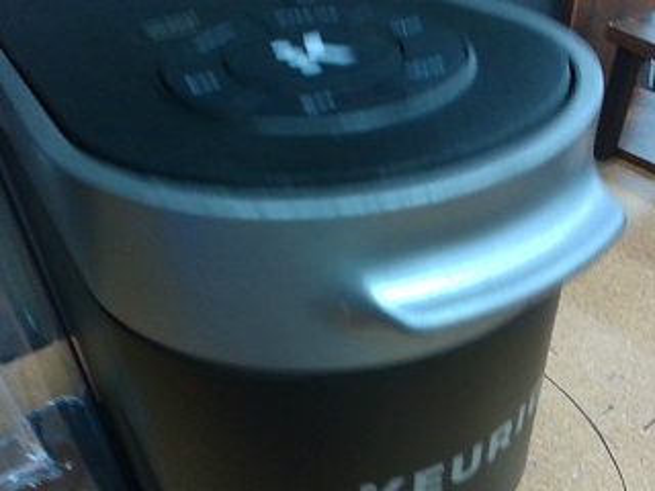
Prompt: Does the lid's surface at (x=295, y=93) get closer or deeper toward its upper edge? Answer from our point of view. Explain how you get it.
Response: Normal (right, down, forward): (-0.06, -0.79, -0.61)
Result: deeper

